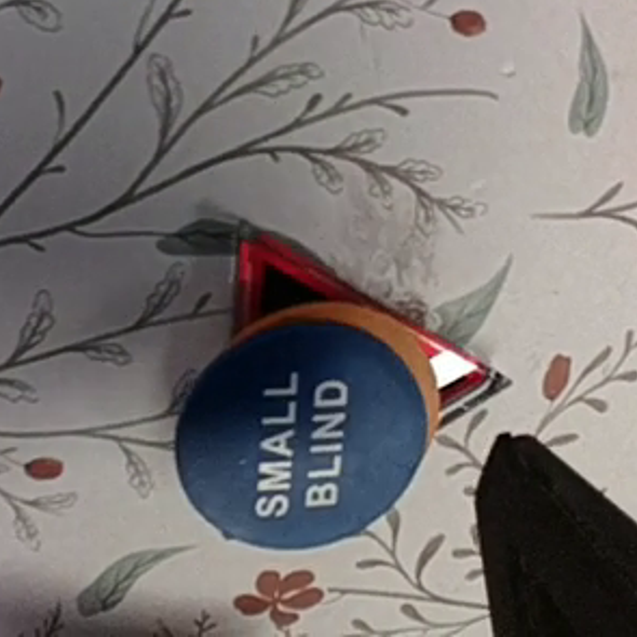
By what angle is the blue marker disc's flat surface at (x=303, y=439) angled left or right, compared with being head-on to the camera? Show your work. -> Normal (right, down, forward): (0.24, 0.28, -0.93)
Result: 14° right
